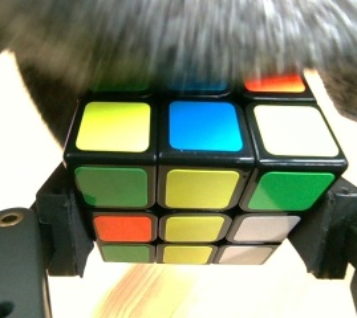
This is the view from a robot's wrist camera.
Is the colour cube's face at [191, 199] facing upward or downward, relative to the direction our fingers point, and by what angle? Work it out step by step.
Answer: Normal (right, down, forward): [0.03, 0.73, -0.69]
Fingers: [-0.08, -0.30, 0.95]
Result: 29° downward
